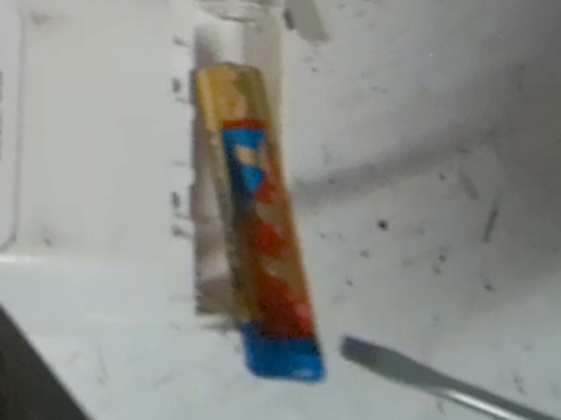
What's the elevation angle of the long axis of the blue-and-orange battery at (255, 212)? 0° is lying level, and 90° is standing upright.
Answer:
8°.
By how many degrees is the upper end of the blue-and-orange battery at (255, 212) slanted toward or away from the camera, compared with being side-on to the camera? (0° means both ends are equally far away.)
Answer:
Toward by 4°.
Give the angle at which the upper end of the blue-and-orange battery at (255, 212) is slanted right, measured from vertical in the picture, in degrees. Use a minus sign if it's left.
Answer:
-11
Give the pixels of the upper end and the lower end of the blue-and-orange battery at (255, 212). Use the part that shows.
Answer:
(225, 64) and (288, 379)
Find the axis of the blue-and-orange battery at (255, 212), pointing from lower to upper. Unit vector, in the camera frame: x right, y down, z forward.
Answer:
[-0.10, -0.99, -0.07]
